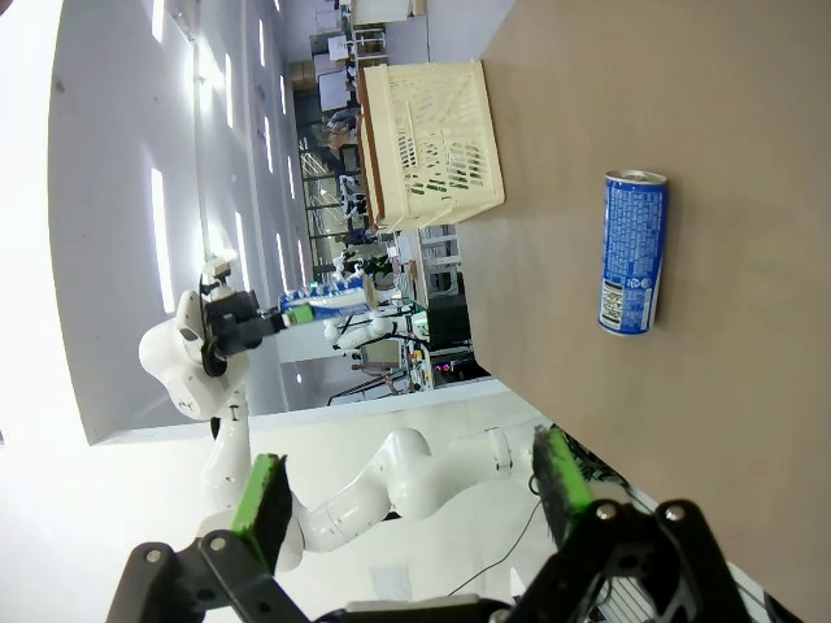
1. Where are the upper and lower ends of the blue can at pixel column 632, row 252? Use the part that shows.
column 637, row 170 and column 624, row 335
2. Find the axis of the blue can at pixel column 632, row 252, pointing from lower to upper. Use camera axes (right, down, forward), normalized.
(-0.08, -0.91, -0.41)
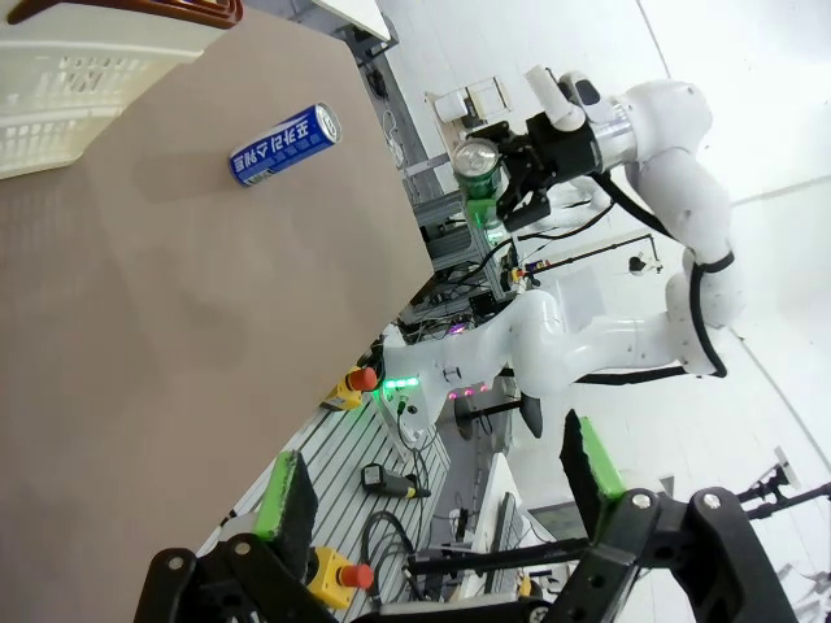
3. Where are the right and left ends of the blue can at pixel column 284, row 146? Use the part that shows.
column 336, row 118 and column 233, row 177
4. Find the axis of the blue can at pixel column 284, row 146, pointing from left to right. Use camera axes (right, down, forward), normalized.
(0.89, -0.29, -0.34)
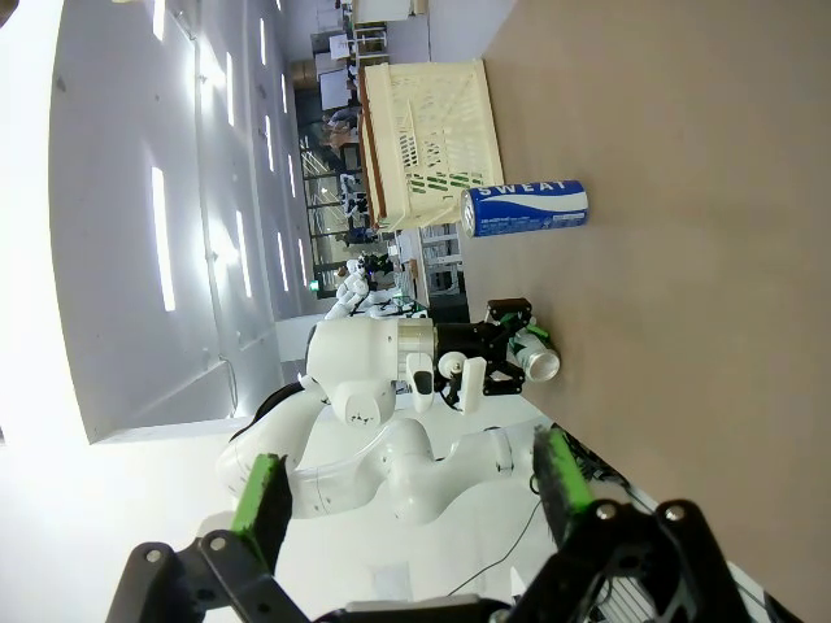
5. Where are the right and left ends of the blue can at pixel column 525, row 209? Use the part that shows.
column 588, row 202 and column 462, row 217
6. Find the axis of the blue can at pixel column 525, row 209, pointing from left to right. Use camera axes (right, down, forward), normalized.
(0.99, -0.16, 0.05)
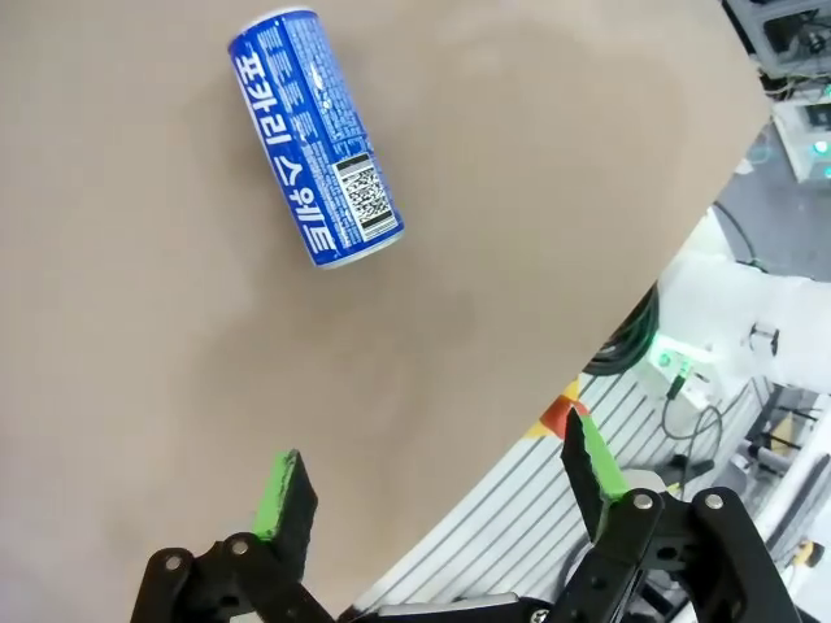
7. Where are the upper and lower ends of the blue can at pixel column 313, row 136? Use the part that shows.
column 267, row 14 and column 361, row 257
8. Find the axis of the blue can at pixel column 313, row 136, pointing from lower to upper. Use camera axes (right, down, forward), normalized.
(-0.35, -0.90, -0.26)
